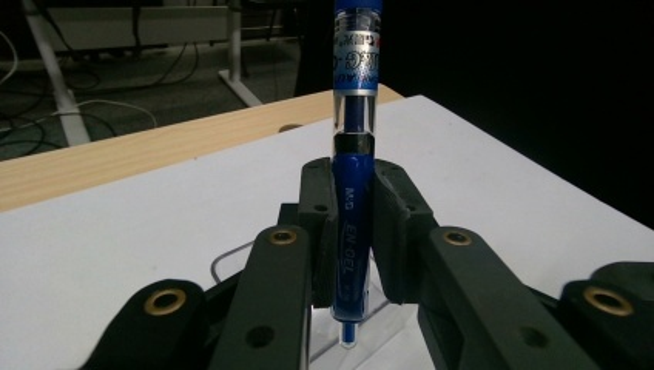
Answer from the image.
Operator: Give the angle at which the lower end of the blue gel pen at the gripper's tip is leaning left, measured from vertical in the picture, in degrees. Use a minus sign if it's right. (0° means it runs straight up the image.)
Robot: 1
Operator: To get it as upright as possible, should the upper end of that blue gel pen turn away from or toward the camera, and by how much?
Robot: turn it 34° toward the camera
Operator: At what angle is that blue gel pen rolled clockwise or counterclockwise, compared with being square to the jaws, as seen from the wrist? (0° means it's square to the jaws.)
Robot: 1° clockwise
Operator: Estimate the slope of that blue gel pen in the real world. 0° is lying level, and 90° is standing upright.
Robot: 53°
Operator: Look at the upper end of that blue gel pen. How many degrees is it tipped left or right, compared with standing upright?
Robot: 19° left
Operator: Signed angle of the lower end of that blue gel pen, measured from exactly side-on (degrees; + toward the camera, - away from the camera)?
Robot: -6
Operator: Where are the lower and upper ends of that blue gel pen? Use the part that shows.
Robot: (350, 347) and (358, 0)
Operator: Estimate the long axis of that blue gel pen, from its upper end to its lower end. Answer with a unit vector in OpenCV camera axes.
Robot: (-0.02, 0.99, 0.11)
